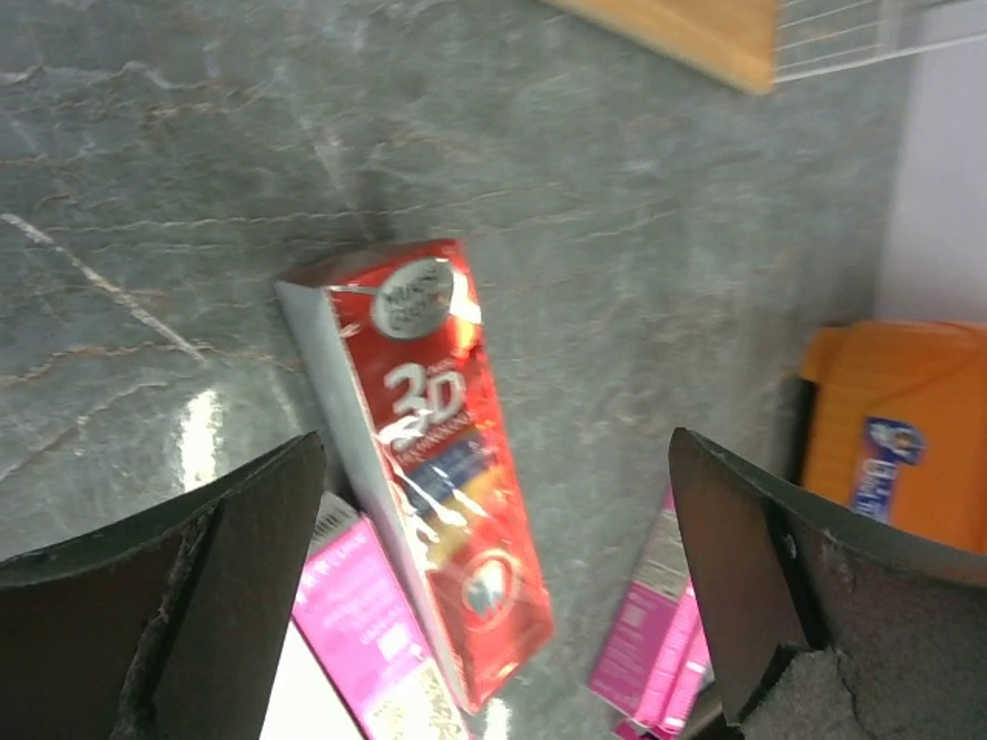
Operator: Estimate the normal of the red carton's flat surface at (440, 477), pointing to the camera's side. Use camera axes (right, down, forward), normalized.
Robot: x=0.66, y=0.14, z=-0.73
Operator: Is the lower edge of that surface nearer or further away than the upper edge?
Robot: Further away
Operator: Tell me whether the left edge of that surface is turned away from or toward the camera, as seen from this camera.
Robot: Toward
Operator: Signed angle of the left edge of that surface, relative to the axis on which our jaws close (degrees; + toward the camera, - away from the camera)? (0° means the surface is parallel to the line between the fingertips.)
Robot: 42
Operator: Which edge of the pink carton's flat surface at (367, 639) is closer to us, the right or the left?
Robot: Left
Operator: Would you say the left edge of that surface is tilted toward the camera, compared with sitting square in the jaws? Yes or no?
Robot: Yes
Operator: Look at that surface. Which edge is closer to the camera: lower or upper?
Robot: Upper
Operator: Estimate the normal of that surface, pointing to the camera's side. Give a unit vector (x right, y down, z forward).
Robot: x=0.66, y=0.14, z=-0.74
